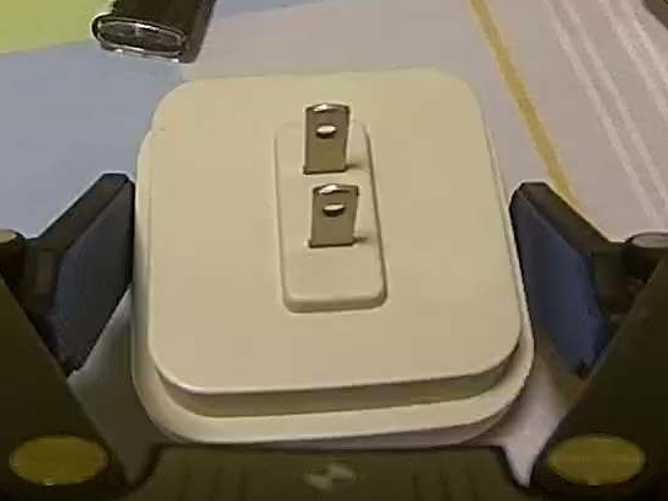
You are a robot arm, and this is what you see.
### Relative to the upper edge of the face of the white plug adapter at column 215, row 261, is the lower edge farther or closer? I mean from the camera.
closer

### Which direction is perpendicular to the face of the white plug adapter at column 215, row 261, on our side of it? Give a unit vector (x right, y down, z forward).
(0.01, -0.41, -0.91)

